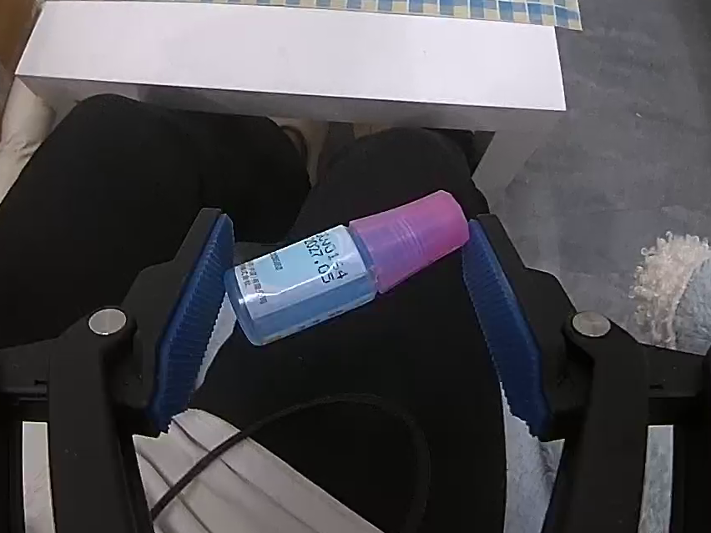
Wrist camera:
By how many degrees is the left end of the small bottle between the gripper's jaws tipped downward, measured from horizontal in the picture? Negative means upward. 26
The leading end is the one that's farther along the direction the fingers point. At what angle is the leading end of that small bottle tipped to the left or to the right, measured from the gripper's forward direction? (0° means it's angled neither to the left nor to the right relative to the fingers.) 62° right
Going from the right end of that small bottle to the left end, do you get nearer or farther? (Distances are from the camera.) Nearer
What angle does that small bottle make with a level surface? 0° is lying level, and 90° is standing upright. 13°
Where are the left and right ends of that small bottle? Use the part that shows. 235,316 and 460,208
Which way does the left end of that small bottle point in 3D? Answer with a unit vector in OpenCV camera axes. (-0.86, 0.43, -0.29)
